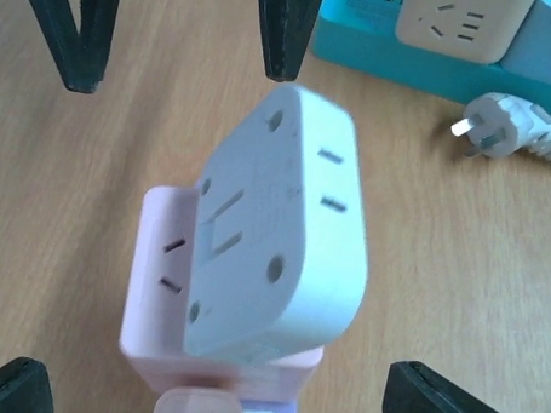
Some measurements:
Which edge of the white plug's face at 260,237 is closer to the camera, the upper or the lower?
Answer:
The lower edge.
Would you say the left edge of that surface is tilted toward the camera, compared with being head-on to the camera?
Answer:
No.
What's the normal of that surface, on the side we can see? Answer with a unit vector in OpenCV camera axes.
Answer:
x=-0.80, y=-0.32, z=-0.51
